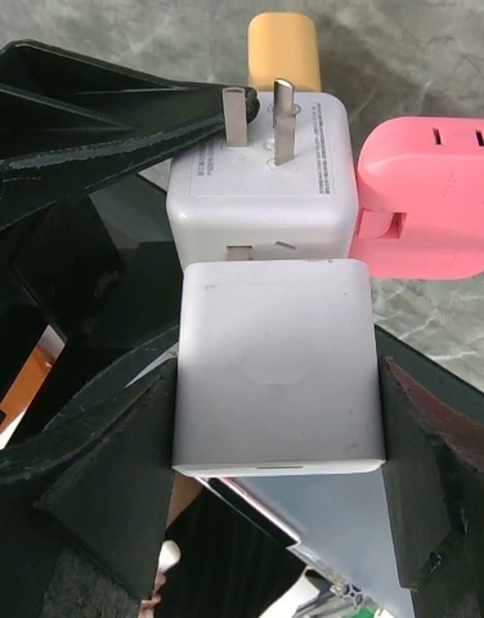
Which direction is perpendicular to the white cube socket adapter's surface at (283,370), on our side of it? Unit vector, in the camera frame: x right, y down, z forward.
(-0.11, -0.38, -0.92)

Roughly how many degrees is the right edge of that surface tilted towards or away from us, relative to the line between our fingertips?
0°

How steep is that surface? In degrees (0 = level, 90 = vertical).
74°

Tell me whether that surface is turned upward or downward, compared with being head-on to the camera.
up

